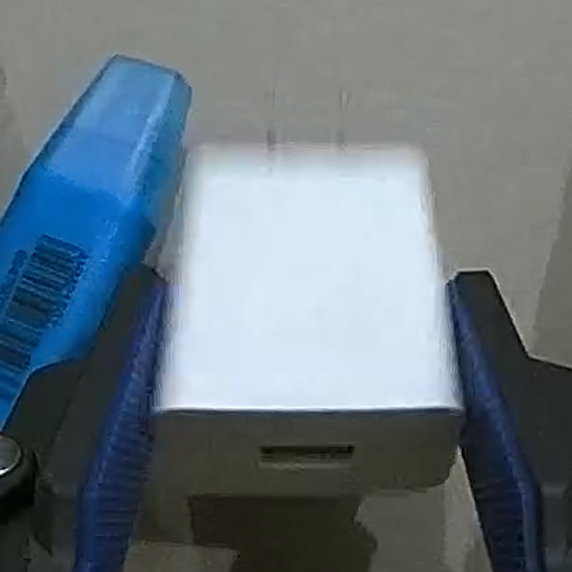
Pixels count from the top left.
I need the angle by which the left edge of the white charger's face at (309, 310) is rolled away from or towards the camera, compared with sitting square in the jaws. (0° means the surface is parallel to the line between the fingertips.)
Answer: towards by 2 deg
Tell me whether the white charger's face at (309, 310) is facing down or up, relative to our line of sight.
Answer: up
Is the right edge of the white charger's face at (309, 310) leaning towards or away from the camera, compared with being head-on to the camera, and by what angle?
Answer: away by 3 deg
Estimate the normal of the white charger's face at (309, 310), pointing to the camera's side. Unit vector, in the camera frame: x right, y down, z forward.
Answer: (0.02, -0.63, -0.77)
